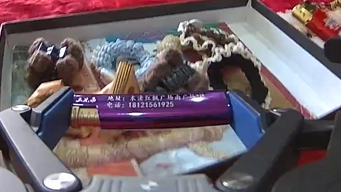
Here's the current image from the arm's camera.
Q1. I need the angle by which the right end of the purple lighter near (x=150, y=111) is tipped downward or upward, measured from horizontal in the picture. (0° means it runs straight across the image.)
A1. 1° upward

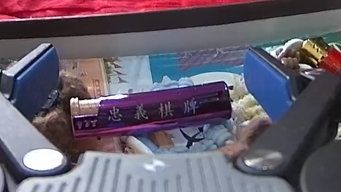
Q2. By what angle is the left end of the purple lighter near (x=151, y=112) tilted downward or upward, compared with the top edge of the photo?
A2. 8° downward

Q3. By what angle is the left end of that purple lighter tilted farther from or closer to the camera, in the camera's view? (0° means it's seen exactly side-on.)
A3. 6° closer to the camera

